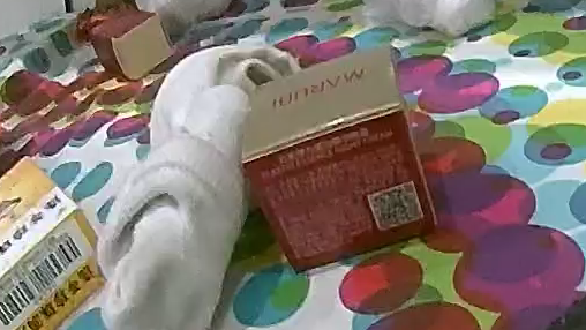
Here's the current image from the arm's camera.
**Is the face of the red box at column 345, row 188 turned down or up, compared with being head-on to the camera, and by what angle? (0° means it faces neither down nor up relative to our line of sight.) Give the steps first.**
Normal (right, down, forward): x=0.01, y=0.53, z=-0.85
Result: 34 deg down

